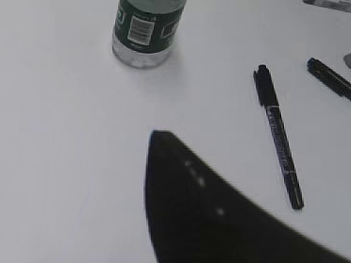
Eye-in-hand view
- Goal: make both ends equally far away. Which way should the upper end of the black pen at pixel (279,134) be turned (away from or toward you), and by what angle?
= turn it toward me by 30°
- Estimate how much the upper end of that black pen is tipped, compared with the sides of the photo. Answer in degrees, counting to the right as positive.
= -15
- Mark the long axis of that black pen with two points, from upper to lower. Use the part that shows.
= (260,65) and (298,209)
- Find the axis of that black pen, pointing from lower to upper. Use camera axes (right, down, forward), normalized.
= x=-0.06, y=-0.86, z=0.51
